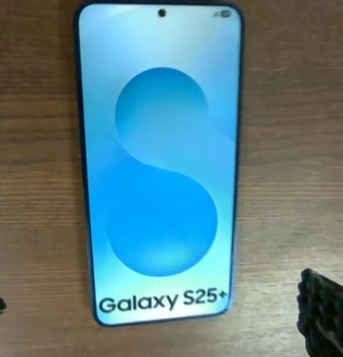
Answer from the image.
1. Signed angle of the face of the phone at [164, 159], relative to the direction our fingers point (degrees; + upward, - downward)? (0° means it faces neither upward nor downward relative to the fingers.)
13
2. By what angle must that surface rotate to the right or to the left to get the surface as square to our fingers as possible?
Turn it 8 degrees to the left.
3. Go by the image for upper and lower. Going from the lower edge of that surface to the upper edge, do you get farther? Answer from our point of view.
No.
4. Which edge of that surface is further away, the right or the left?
The right edge.
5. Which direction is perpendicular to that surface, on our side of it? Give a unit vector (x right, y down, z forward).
[0.20, 0.22, -0.95]
